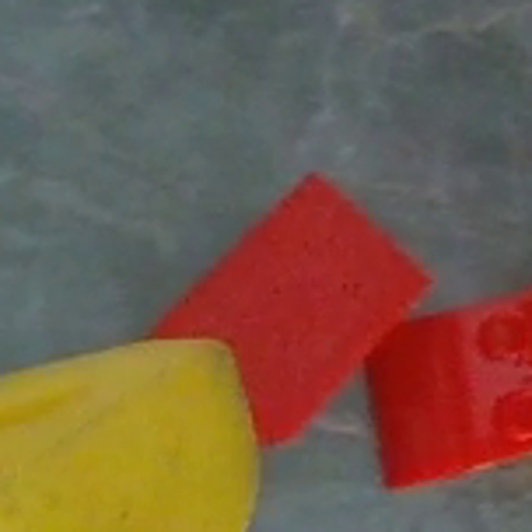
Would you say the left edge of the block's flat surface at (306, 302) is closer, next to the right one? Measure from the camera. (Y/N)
Y
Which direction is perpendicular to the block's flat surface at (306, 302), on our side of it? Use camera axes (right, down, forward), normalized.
(0.16, -0.11, -0.98)
